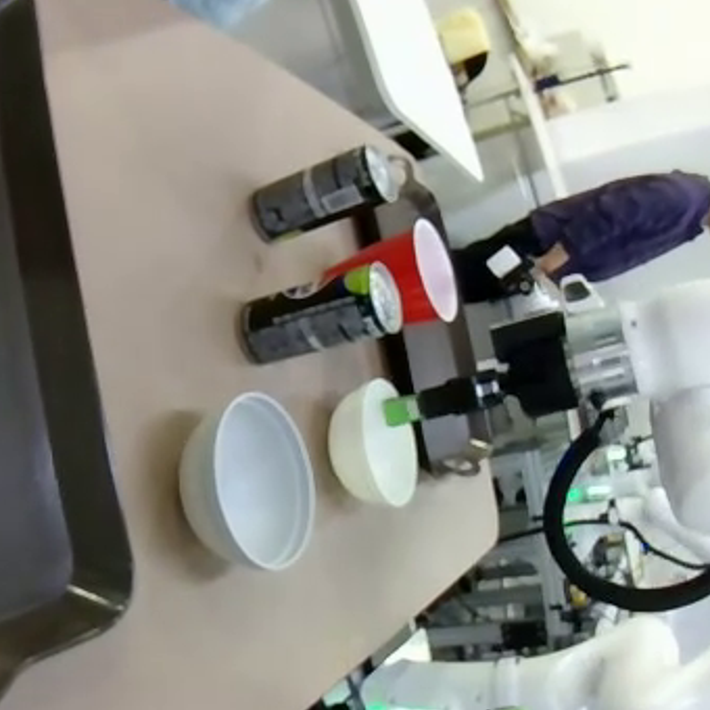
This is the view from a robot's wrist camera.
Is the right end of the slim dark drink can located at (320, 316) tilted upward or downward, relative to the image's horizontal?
up

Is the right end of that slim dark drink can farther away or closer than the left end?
closer

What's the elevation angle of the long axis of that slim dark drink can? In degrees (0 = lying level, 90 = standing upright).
88 degrees

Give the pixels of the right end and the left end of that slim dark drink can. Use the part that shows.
(398, 294) and (242, 339)

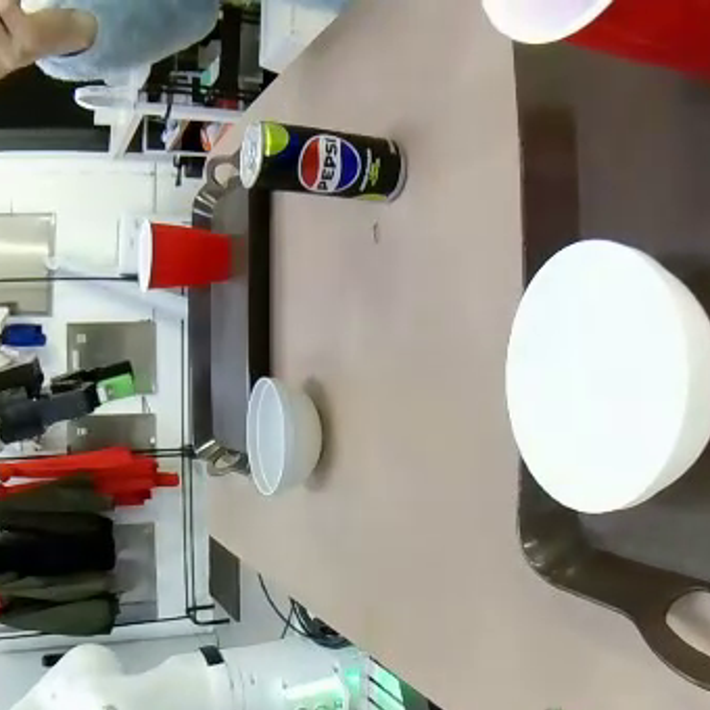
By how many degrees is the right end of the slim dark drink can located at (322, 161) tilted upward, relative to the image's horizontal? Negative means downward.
-7

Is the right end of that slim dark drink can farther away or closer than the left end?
farther away

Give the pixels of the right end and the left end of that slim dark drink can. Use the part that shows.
(404, 173) and (241, 152)

